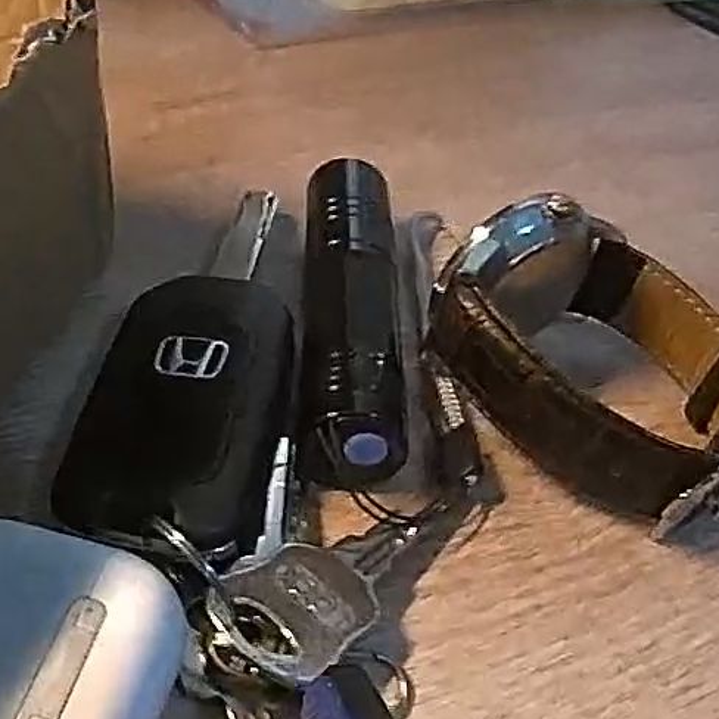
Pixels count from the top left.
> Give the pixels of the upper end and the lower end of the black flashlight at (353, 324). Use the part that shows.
(342, 158) and (358, 491)
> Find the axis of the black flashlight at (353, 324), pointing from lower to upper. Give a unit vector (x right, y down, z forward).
x=-0.03, y=-0.71, z=0.70
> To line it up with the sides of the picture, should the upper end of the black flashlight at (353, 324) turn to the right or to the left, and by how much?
Turn it to the right by 3 degrees
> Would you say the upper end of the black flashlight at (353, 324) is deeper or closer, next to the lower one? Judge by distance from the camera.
Deeper
